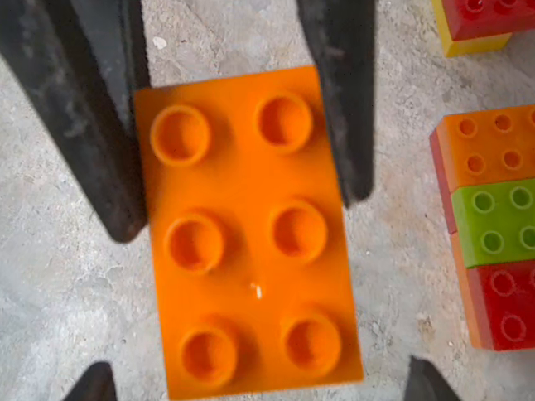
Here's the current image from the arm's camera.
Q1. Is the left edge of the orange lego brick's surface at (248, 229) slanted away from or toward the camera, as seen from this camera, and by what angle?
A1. 4 degrees away from the camera

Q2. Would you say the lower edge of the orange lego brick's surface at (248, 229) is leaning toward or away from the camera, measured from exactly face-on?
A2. Away from the camera

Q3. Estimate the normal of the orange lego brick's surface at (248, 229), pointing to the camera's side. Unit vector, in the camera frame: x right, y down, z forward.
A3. [-0.03, 0.16, -0.99]

